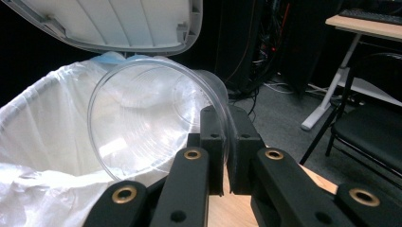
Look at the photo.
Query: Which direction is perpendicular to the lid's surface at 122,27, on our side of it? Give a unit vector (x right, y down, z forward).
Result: x=-0.04, y=0.96, z=-0.27
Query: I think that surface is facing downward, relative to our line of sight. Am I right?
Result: yes
